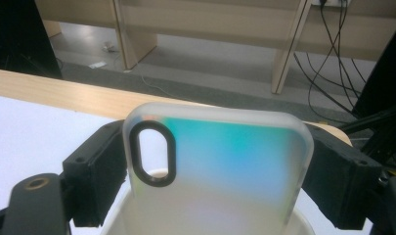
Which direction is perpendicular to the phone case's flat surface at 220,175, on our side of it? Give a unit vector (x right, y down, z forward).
(-0.05, 0.40, -0.91)
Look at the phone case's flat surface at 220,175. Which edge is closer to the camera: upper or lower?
Upper.
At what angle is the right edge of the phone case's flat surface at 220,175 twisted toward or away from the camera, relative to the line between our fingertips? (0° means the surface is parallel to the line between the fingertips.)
5° toward.
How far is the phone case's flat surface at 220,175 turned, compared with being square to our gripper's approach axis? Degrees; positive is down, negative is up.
7
